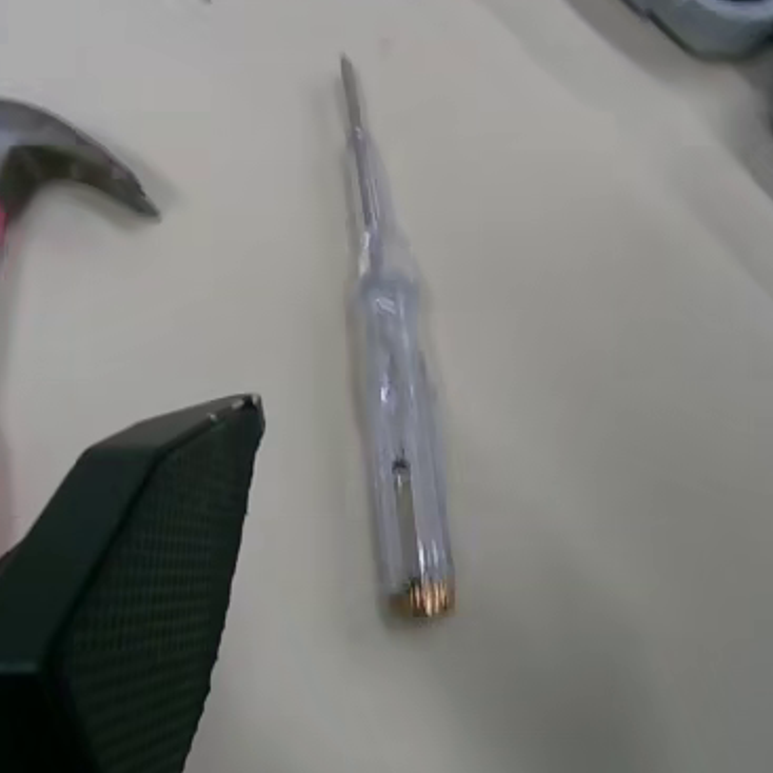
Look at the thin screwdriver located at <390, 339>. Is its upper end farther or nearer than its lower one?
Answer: Farther.
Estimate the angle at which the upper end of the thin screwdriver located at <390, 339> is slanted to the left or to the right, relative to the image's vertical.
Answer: 7 degrees left.
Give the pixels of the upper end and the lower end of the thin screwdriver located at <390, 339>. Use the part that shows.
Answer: <356, 56> and <424, 619>
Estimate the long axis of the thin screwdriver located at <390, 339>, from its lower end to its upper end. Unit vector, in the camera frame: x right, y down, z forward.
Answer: (-0.11, -0.93, 0.36)
